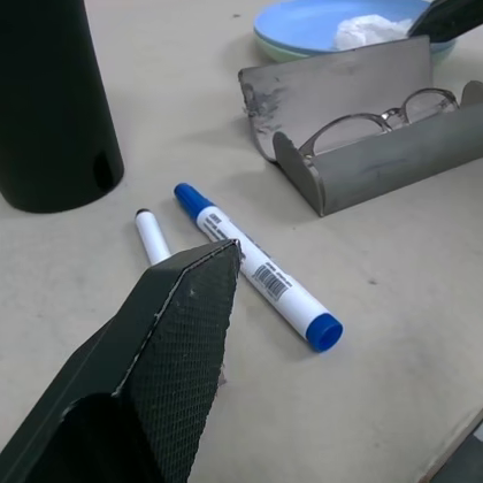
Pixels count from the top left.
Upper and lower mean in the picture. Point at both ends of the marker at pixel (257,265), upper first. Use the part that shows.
(179,183) and (334,344)

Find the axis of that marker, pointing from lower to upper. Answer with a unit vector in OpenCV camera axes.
x=-0.49, y=-0.51, z=0.71

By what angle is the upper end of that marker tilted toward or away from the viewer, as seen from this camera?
44 degrees away from the viewer.

